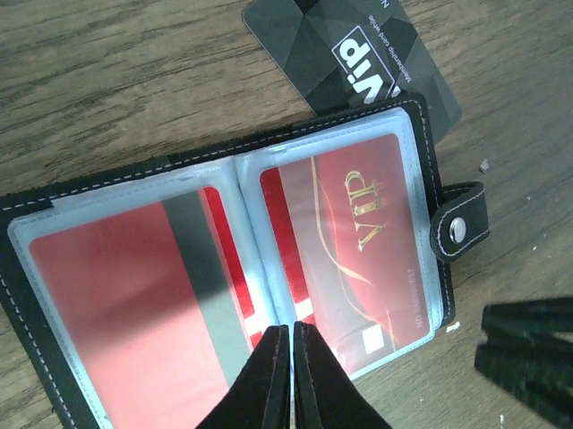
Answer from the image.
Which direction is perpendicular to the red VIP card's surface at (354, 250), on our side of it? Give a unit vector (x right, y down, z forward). (0.34, 0.14, -0.93)
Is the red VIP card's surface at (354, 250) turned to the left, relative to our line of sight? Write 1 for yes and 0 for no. 0
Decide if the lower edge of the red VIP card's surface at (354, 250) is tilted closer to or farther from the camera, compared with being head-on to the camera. farther
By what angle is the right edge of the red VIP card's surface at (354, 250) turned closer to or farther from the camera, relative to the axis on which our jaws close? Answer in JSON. {"direction": "farther", "degrees": 20}
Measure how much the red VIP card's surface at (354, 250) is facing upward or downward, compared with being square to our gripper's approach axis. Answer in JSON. {"direction": "up", "degrees": 15}
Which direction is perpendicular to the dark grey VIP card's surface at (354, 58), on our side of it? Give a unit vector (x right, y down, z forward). (0.33, 0.15, -0.93)
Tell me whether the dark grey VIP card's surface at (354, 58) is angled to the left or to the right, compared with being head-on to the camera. right
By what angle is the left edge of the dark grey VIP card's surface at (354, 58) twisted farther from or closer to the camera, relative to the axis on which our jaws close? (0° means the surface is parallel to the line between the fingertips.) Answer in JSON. {"direction": "closer", "degrees": 20}
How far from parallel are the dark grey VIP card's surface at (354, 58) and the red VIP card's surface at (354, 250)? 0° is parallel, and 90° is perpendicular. 1 deg
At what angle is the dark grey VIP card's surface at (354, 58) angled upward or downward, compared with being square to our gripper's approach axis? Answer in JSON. {"direction": "up", "degrees": 15}
